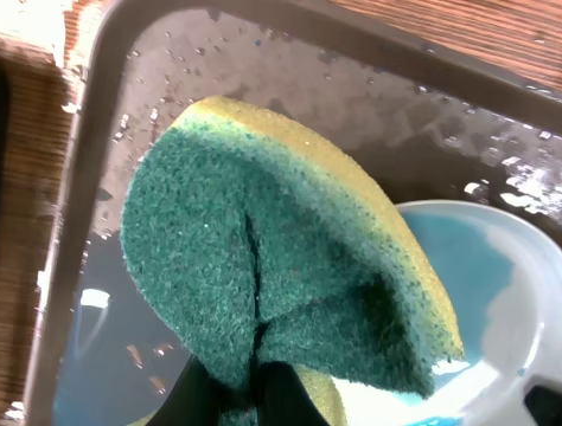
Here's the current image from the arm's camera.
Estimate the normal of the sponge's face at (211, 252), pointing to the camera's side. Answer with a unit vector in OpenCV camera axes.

x=0.03, y=-0.03, z=-1.00

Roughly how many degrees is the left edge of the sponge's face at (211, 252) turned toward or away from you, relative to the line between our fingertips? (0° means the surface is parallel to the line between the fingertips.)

Away by 4 degrees

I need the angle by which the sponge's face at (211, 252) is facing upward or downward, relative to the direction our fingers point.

Up by 28 degrees

